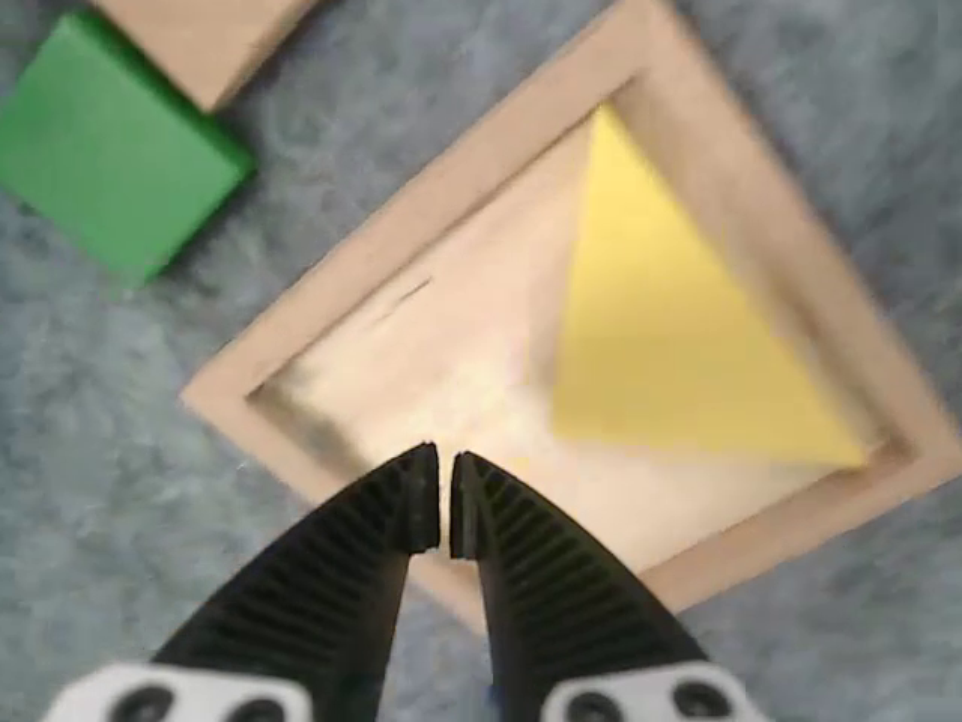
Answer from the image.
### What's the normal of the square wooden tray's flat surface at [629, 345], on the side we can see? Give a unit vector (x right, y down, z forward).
[-0.07, 0.50, -0.86]

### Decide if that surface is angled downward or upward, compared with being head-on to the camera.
down

